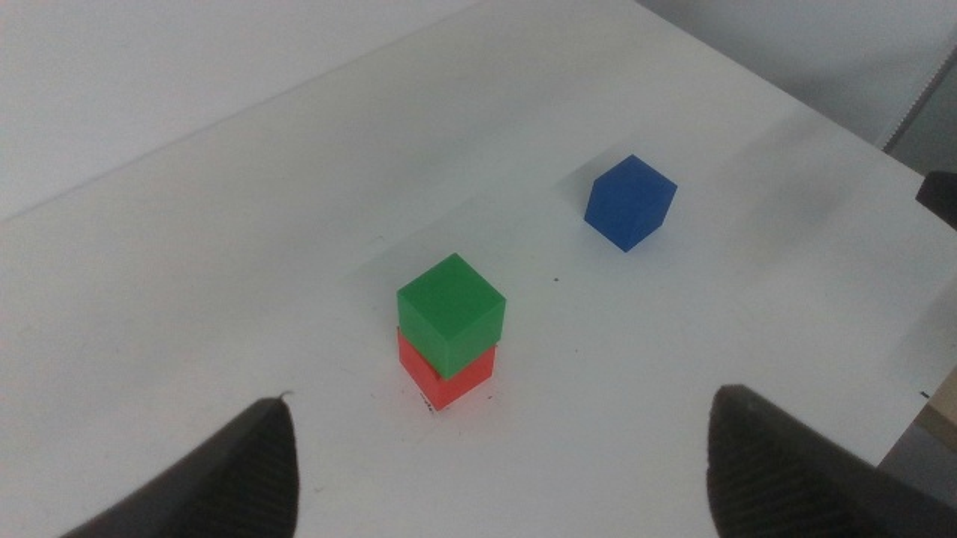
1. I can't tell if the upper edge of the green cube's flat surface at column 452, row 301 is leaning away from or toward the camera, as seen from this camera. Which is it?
away from the camera
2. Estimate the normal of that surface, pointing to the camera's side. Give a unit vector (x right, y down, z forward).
x=0.03, y=-0.53, z=-0.84
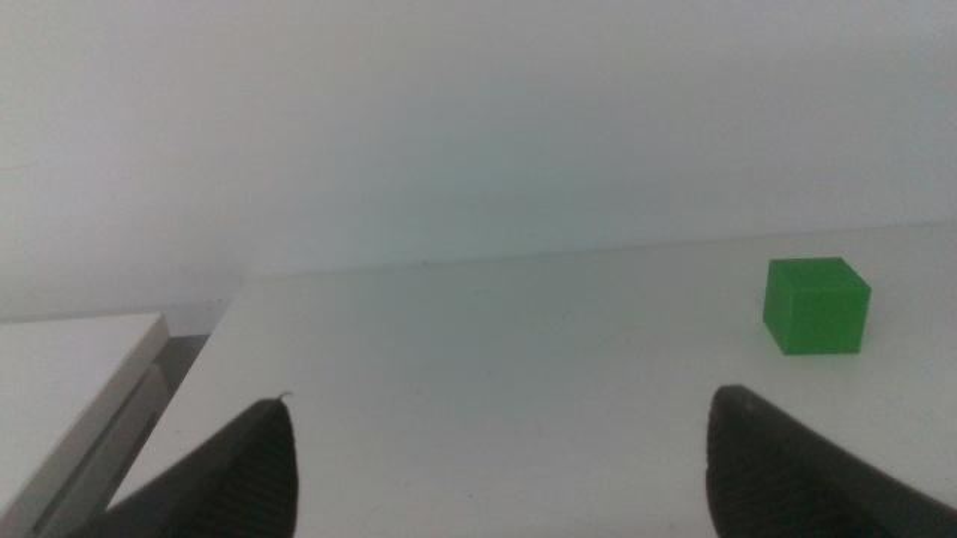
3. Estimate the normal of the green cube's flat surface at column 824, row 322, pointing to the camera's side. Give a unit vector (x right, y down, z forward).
x=-0.06, y=0.45, z=-0.89
